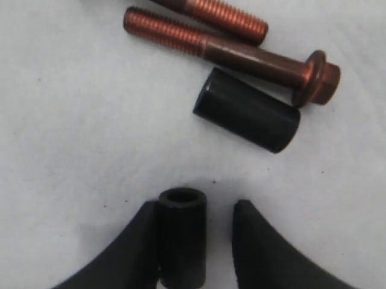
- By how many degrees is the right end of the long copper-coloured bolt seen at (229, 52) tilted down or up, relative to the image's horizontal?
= 19° down
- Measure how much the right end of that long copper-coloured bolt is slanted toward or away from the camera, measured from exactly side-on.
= 2° away
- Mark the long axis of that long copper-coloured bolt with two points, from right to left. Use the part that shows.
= (335, 89) and (124, 16)
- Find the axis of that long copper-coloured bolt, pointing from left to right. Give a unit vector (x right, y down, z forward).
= [0.95, 0.32, 0.02]
